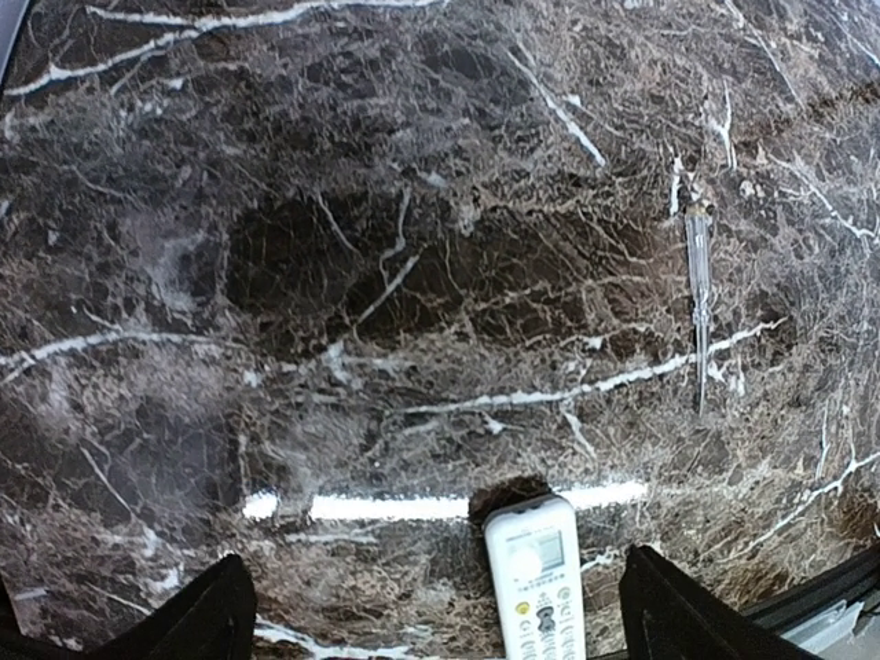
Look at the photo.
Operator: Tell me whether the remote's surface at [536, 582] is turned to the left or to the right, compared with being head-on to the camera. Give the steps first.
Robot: Normal (right, down, forward): (0.20, 0.03, -0.98)
Result: right
